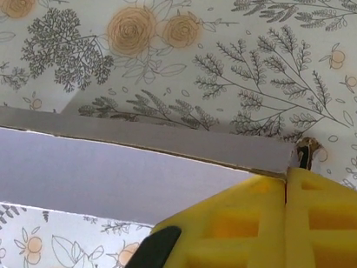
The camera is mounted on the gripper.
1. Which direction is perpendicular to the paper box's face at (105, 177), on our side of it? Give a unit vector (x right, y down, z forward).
x=-0.40, y=0.36, z=-0.85
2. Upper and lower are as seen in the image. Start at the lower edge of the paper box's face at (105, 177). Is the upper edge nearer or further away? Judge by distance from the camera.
nearer
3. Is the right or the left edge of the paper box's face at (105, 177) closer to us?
the right edge
